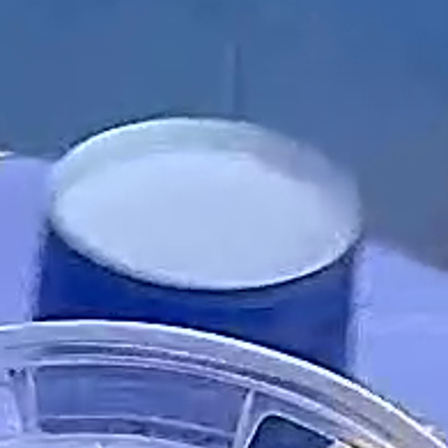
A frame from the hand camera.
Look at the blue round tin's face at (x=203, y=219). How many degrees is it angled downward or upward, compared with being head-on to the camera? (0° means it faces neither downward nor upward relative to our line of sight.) 57 degrees up
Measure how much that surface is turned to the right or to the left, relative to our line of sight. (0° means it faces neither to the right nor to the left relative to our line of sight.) 8 degrees right
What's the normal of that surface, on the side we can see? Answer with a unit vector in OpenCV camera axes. x=0.08, y=-0.83, z=-0.55
